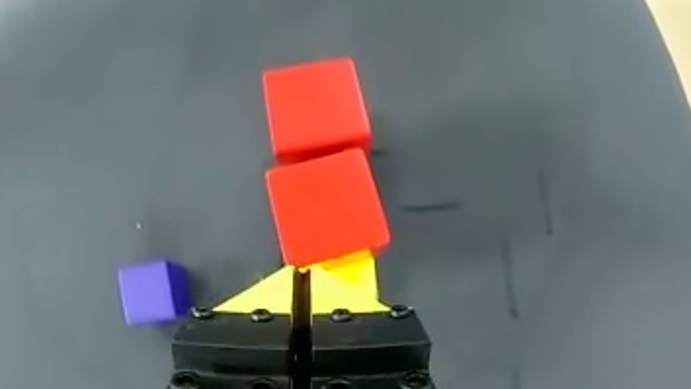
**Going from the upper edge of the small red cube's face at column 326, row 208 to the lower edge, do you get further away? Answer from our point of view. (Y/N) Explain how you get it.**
Normal (right, down, forward): [-0.01, -0.26, -0.96]
Result: N

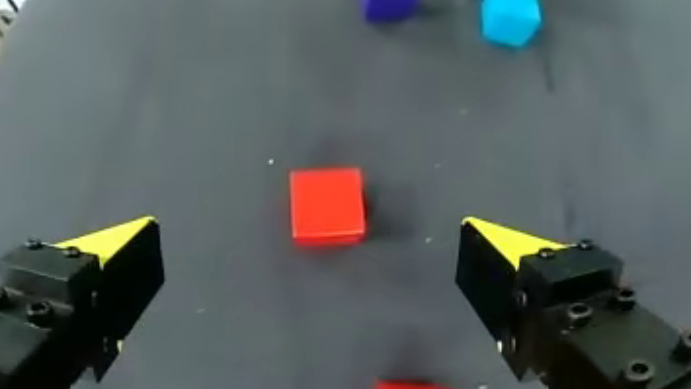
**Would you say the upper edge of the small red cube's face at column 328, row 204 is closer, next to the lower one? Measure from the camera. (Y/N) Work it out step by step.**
Normal (right, down, forward): [0.11, -0.26, -0.96]
Result: N

